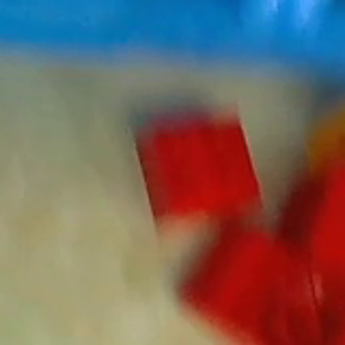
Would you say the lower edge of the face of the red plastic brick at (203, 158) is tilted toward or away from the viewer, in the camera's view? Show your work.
Normal (right, down, forward): (0.26, -0.16, -0.95)
Result: Toward.
